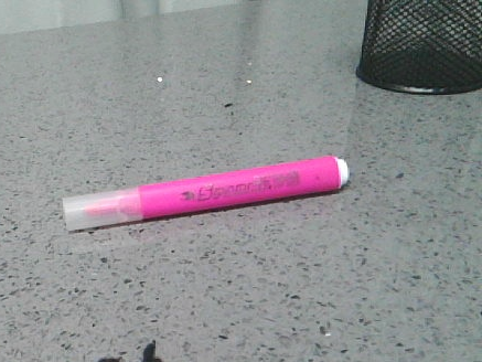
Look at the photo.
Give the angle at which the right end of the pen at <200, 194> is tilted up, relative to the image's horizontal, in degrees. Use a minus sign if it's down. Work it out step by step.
Ends: right <348, 169>; left <64, 217>
Result: 10

